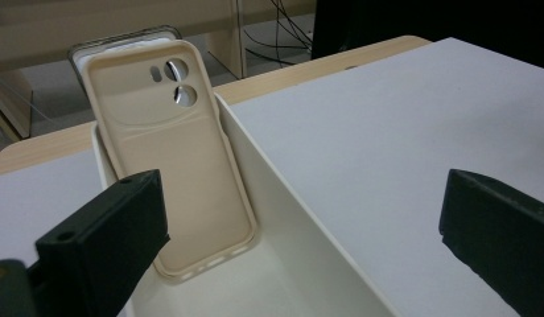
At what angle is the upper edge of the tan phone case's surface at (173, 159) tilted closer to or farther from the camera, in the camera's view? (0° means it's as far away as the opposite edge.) 0°
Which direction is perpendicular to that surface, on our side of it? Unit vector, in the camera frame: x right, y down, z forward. [0.33, -0.01, -0.94]
